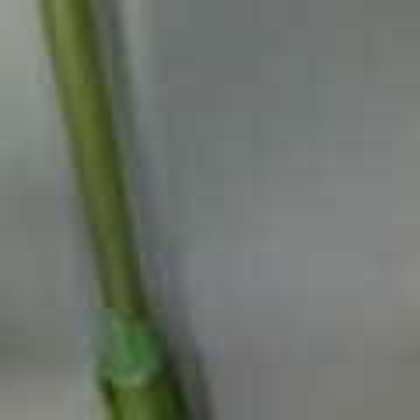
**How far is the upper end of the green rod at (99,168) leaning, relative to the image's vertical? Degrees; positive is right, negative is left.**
-12

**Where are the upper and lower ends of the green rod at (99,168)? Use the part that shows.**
(62,0) and (130,319)

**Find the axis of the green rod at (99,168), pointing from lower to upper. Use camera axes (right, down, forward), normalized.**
x=-0.15, y=-0.96, z=-0.22

